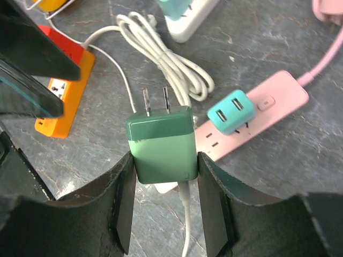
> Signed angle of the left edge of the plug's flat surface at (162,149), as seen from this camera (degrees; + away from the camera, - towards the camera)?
8
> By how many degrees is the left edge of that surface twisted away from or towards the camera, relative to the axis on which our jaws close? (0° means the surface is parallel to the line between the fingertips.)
5 degrees away
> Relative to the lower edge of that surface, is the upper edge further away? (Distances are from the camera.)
No
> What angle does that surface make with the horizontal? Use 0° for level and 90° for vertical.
29 degrees
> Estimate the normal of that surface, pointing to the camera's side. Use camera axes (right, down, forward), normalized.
x=-0.08, y=0.29, z=-0.95
